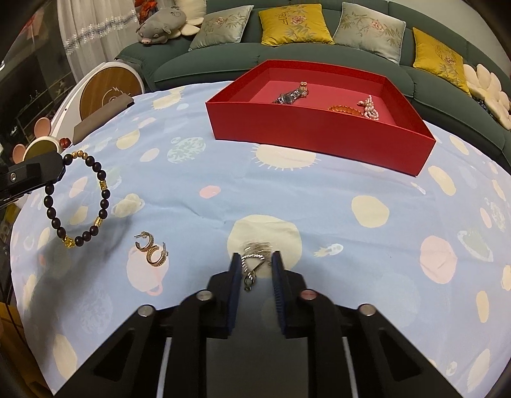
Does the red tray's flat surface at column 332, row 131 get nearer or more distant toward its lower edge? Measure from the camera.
more distant

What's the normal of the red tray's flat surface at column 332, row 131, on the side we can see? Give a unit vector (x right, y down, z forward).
[-0.32, 0.76, -0.56]

